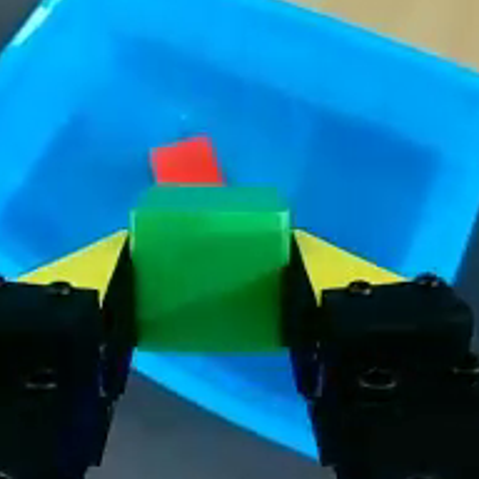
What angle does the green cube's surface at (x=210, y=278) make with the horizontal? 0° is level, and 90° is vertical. 30 degrees
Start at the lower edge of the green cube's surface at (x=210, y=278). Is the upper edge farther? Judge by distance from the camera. nope
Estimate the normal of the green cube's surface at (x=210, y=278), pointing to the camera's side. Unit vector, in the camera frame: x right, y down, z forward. [0.03, 0.29, -0.96]
